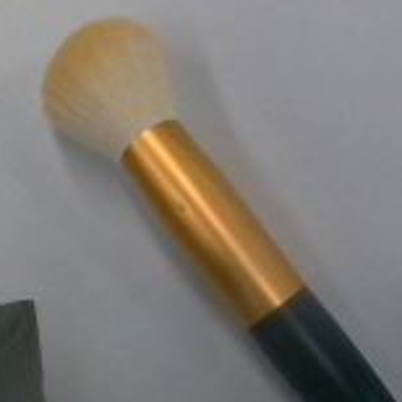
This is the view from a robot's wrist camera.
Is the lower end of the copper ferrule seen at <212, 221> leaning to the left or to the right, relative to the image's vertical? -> Right.
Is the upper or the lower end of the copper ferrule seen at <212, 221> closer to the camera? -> Lower.
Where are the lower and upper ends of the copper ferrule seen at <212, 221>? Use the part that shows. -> <277, 307> and <144, 132>
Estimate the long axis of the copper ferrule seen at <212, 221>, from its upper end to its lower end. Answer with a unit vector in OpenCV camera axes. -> (0.60, 0.78, -0.18)
